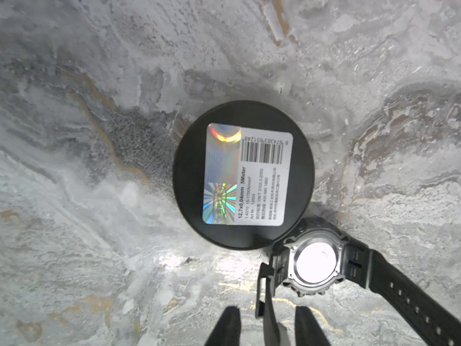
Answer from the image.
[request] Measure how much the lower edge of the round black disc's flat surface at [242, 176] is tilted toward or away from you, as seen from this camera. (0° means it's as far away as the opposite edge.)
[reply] 9° away.
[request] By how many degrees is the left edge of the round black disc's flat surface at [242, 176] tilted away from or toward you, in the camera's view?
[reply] 5° toward.
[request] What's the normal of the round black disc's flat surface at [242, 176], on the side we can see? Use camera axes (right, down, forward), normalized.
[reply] x=0.03, y=0.14, z=-0.99
